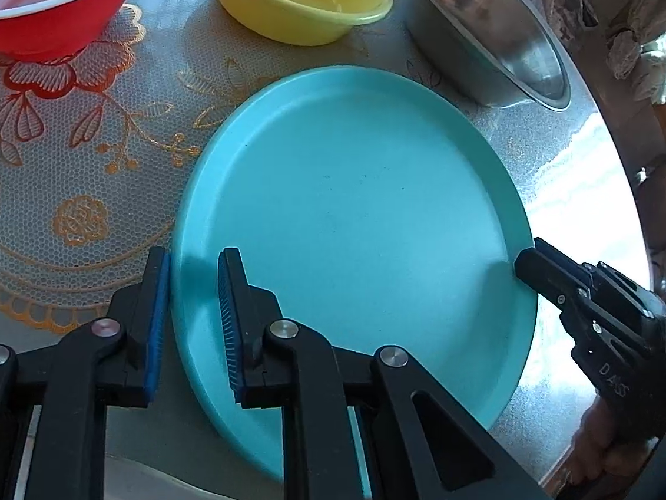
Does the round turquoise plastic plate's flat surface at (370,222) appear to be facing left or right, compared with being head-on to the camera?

right

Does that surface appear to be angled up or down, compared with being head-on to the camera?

up

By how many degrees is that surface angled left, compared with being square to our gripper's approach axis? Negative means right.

-5

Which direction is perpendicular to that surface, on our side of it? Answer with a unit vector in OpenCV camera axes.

[0.44, -0.20, -0.88]

